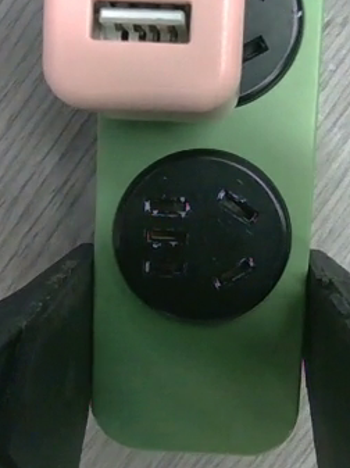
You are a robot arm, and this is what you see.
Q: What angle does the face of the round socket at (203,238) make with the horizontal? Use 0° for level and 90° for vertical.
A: 0°.
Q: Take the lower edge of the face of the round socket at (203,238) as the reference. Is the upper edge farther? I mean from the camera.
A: No.
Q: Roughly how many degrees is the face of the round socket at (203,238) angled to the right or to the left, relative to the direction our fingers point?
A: 2° right.
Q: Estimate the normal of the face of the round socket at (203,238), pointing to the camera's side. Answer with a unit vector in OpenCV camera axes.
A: x=-0.03, y=0.17, z=-0.98
